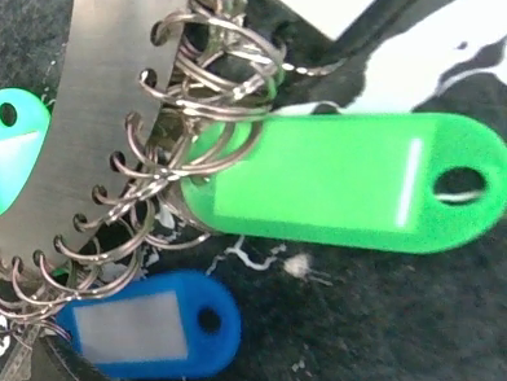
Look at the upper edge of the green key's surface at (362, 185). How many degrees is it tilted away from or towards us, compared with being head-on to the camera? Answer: 5° towards us
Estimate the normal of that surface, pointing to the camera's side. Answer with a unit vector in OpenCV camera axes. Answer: x=-0.22, y=0.09, z=-0.97
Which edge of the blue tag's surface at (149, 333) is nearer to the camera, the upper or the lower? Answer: the upper edge
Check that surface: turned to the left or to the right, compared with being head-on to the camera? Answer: to the left
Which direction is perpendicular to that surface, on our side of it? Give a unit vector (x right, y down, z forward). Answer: x=-0.36, y=0.12, z=-0.92
